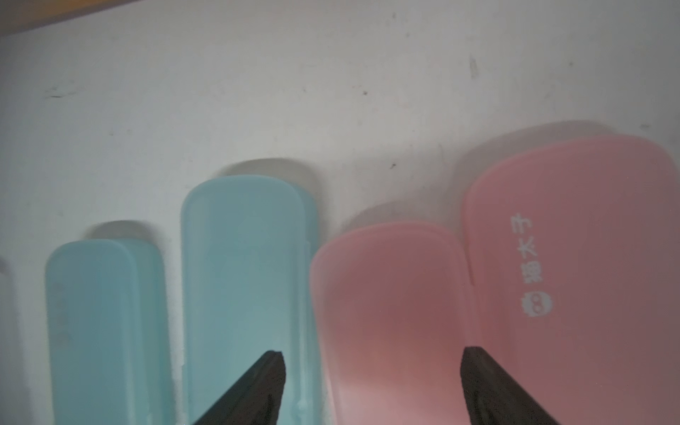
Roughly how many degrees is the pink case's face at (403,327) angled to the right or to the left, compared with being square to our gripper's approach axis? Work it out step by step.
Normal (right, down, forward): (-0.23, -0.04, -0.97)
Fingers: (0.04, -0.43, 0.90)
Result: left by 13 degrees
